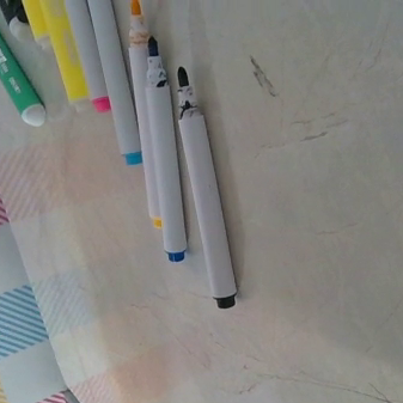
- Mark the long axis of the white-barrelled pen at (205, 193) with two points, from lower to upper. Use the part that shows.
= (228, 307) and (180, 68)
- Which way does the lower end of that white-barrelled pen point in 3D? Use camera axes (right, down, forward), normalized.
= (0.20, 0.97, 0.17)
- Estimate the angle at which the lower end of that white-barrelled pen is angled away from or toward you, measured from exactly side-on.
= 10 deg away.
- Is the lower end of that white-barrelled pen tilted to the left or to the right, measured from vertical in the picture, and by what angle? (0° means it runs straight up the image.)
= 11 deg right.
